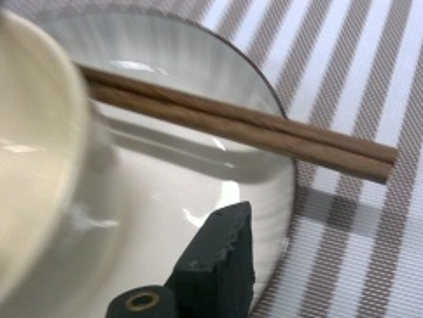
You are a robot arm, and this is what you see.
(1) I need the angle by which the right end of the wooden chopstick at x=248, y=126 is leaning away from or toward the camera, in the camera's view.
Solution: 25 degrees toward.
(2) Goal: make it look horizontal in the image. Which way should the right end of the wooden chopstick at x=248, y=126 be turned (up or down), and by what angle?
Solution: Turn it 15 degrees up.
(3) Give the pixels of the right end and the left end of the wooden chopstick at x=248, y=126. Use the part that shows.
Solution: x=392, y=166 and x=79, y=79
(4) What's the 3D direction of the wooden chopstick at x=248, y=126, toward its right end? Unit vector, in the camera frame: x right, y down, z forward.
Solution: [0.87, 0.25, -0.43]
